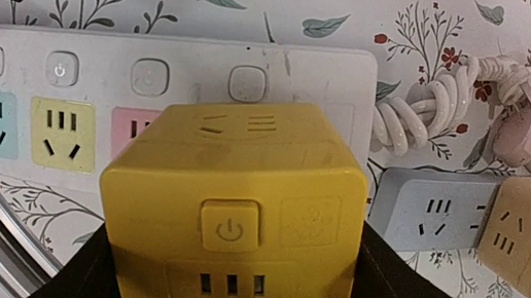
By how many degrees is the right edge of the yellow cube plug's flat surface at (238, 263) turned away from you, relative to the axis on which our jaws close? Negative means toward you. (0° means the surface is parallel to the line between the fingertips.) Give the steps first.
Normal (right, down, forward): (0.06, 0.30, -0.95)
Line between the fingertips: (1.00, -0.04, 0.09)
Result: -2
